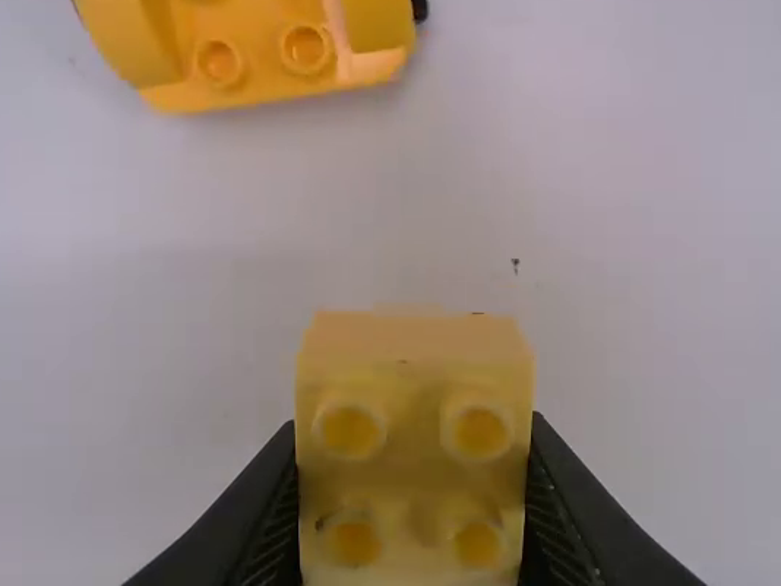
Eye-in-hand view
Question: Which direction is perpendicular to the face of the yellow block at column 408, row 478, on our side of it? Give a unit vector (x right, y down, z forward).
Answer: x=-0.04, y=0.17, z=-0.98

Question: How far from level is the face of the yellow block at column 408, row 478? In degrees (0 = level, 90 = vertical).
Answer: 8 degrees

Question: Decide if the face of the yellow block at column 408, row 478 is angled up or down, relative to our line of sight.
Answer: down

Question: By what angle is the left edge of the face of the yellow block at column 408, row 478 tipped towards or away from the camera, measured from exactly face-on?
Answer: 0 degrees

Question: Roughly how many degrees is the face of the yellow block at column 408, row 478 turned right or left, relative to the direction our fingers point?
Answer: 0 degrees

